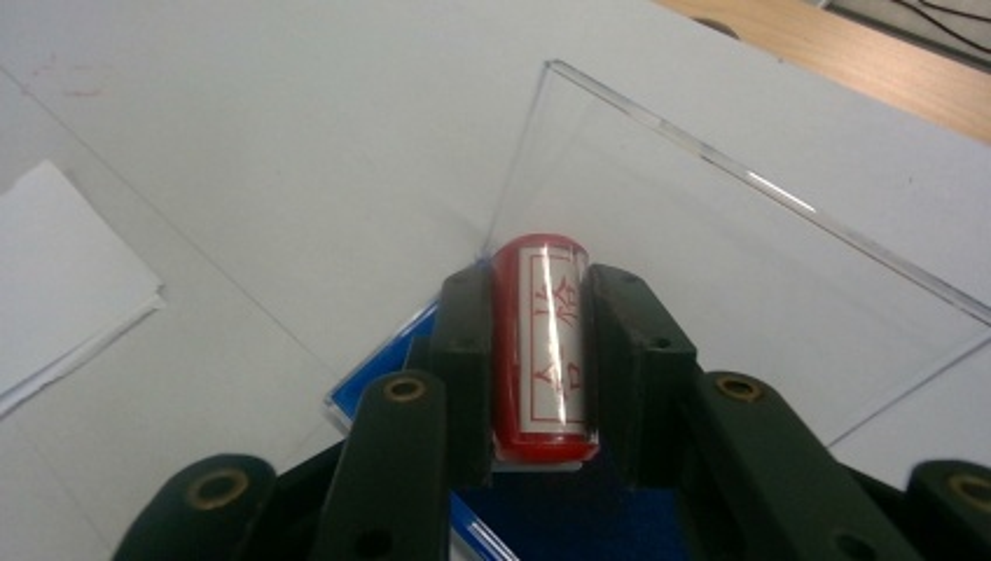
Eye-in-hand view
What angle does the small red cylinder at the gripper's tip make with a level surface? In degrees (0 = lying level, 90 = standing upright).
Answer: 6°
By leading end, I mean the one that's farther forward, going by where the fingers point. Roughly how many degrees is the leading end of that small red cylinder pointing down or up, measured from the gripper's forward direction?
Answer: 49° up
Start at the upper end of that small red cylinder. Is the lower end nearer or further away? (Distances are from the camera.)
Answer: nearer
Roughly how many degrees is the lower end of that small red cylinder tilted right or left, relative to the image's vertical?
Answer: 1° right
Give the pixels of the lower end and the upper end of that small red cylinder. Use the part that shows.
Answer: <539, 463> and <535, 234>
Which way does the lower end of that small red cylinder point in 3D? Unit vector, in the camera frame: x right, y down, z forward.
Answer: x=-0.02, y=0.92, z=-0.40
